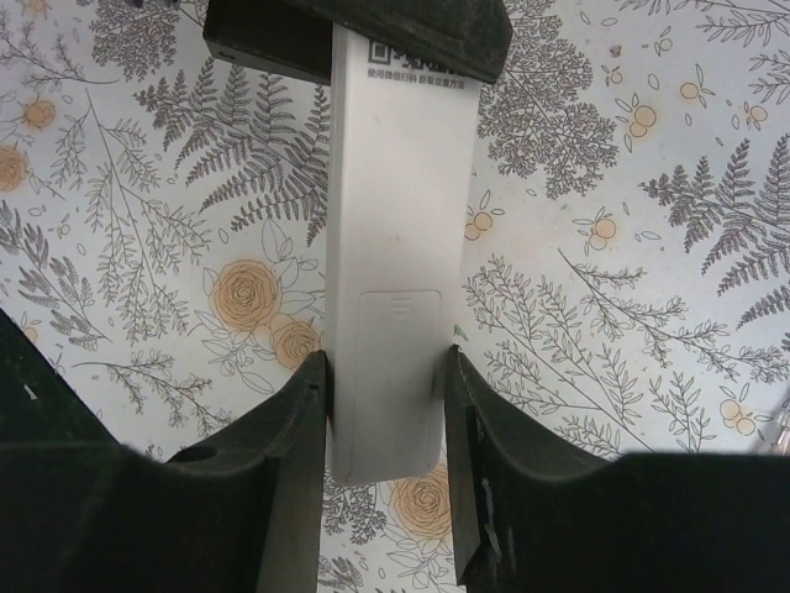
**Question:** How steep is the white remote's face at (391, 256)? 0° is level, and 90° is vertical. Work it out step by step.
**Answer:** Normal (right, down, forward): x=0.31, y=0.28, z=-0.91
Up: x=-0.14, y=-0.05, z=-0.99
Result: 32°

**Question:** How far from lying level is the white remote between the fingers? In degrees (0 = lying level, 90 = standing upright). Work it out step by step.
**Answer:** Ends: upper (416, 30); lower (377, 486)
Axis, lower to upper (right, down, forward): x=0.08, y=-0.96, z=-0.27
Up: x=-0.14, y=-0.05, z=-0.99
Result: 17°

